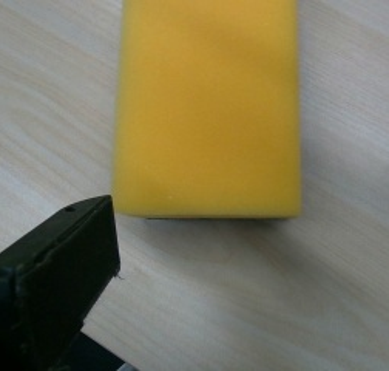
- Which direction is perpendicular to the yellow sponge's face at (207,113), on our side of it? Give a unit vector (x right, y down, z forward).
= x=-0.16, y=-0.15, z=-0.98
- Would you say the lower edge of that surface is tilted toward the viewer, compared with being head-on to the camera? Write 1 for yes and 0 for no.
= 1
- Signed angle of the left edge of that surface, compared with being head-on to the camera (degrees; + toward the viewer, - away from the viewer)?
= -7
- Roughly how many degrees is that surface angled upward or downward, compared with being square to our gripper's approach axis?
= 26° upward
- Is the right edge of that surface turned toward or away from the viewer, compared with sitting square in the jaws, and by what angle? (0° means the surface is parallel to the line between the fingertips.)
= 1° toward the viewer
